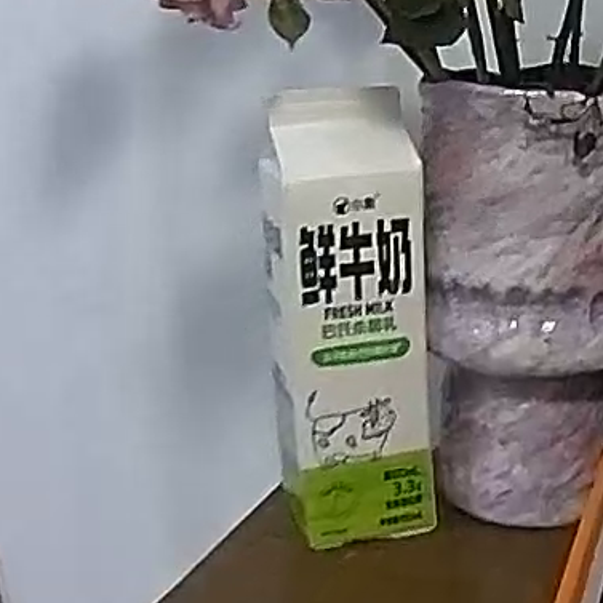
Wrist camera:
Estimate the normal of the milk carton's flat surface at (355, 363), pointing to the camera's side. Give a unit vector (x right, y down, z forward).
[0.19, 0.25, -0.95]
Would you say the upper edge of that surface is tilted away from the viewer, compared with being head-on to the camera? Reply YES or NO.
NO
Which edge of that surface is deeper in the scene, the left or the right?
right
